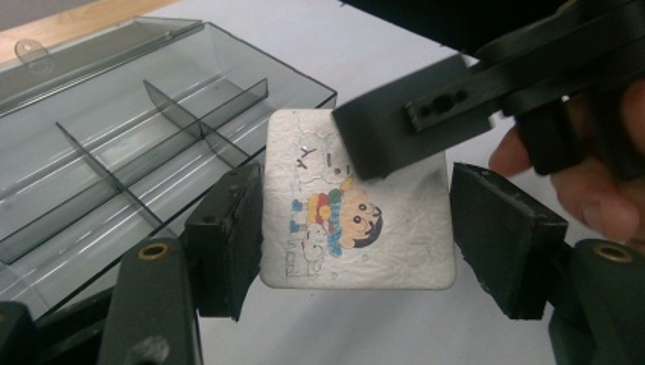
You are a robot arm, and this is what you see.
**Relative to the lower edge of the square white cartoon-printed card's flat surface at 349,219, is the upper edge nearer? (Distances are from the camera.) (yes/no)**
No

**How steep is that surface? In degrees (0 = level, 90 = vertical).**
22°

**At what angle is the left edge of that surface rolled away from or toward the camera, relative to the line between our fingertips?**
1° away

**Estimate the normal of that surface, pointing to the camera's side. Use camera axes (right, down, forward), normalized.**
[-0.02, -0.28, -0.96]

